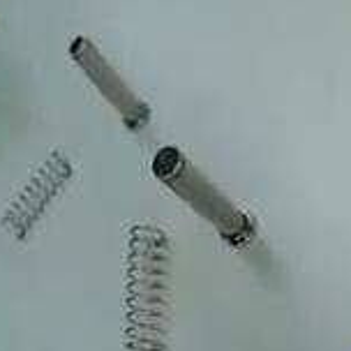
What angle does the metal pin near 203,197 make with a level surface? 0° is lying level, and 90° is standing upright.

89°

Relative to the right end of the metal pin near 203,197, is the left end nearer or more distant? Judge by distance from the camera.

nearer

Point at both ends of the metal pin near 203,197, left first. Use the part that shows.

156,153 and 252,239

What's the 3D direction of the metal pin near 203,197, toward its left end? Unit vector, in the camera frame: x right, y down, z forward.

x=-0.51, y=-0.44, z=-0.74

